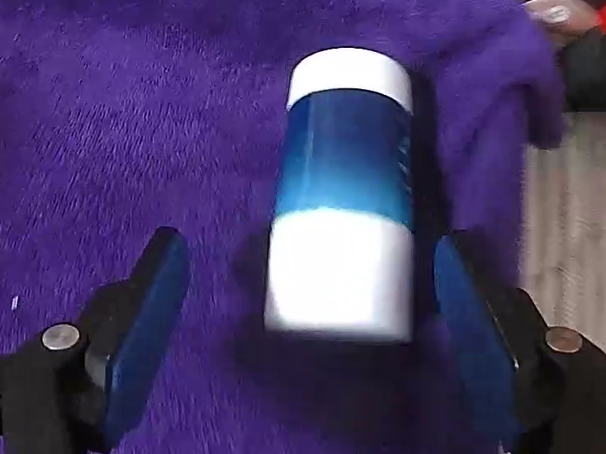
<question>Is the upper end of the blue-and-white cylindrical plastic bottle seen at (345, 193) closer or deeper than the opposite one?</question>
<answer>deeper</answer>
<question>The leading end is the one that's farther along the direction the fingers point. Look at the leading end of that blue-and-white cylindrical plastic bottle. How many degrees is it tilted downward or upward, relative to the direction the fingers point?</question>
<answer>43° up</answer>
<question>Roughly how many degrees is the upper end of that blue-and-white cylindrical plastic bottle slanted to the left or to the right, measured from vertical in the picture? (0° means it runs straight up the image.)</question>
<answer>4° right</answer>
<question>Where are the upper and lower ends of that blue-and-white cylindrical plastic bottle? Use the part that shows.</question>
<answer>(354, 48) and (333, 338)</answer>
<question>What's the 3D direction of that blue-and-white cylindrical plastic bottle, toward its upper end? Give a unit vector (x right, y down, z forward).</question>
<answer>x=0.10, y=-0.94, z=0.32</answer>
